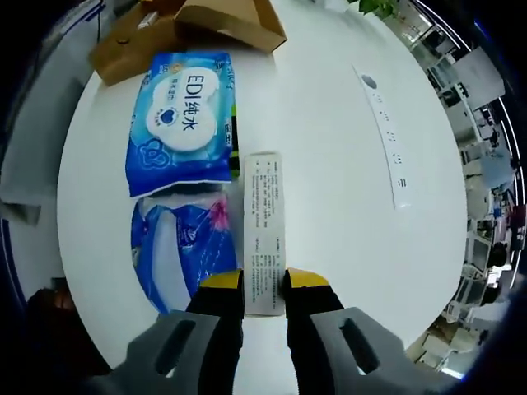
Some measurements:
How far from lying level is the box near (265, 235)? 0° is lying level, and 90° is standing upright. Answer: 9°
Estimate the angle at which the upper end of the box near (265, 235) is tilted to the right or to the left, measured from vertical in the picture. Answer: right by 1°
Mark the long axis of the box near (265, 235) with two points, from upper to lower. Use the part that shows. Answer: (266, 153) and (264, 315)
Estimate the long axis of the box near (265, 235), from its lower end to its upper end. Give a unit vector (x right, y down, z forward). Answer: [0.02, -0.96, 0.27]
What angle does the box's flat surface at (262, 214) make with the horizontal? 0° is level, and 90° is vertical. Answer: 14°
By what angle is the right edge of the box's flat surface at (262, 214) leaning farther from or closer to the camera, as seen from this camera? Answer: closer by 4°
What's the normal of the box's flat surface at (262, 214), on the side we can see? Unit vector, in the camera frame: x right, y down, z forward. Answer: [-0.05, -0.21, -0.98]
